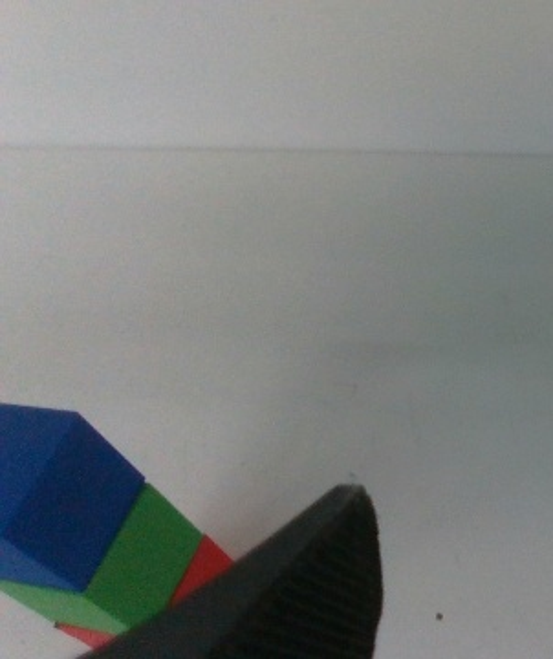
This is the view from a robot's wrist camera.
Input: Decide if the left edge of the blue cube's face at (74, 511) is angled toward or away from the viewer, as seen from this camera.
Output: toward
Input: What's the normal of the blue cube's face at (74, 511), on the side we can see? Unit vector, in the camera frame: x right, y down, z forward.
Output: x=0.82, y=0.03, z=-0.57
